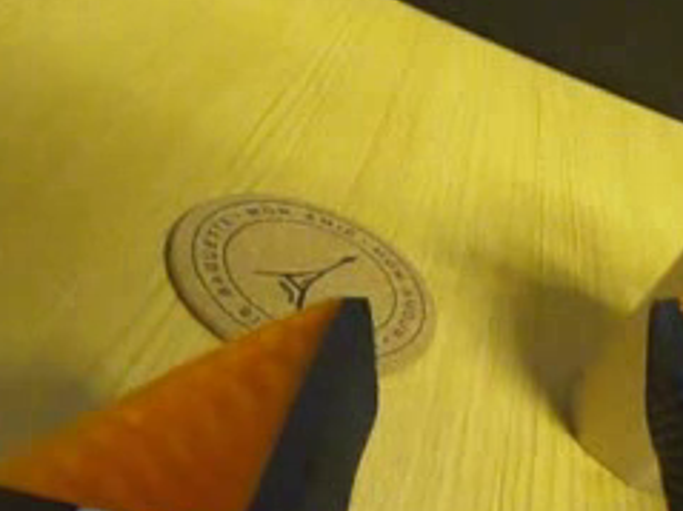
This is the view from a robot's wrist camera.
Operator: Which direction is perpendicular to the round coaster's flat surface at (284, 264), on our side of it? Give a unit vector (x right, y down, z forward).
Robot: (0.35, -0.70, -0.62)
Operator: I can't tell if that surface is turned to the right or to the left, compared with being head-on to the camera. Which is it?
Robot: Right
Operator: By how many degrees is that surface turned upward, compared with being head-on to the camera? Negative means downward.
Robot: 47
